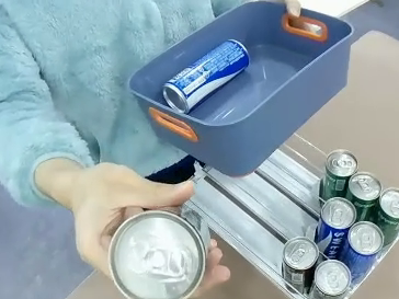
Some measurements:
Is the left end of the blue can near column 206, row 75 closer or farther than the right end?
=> closer
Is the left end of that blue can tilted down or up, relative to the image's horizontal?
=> down
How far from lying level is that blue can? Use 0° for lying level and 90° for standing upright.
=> 1 degree
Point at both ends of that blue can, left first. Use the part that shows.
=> column 169, row 105 and column 245, row 47
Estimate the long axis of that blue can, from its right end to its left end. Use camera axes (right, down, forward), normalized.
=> (-0.69, 0.62, -0.36)
